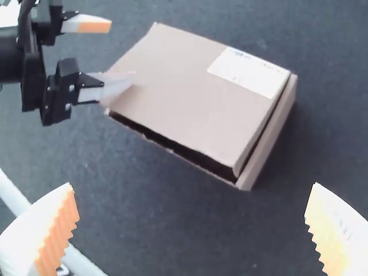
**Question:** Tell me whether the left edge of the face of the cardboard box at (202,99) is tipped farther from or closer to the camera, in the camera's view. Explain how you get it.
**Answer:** Normal (right, down, forward): (-0.20, -0.44, -0.87)
Result: Farther

